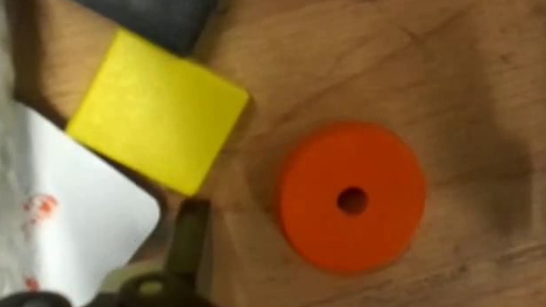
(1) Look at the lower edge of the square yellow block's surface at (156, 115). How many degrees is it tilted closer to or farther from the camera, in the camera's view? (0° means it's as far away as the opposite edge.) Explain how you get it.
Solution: Normal (right, down, forward): (0.10, 0.27, -0.96)
Result: Farther from the camera by 13°
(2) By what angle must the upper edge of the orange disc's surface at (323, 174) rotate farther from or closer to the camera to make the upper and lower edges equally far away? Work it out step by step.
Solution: Normal (right, down, forward): (0.12, 0.26, -0.96)
Result: Turn it farther from the camera by 17°
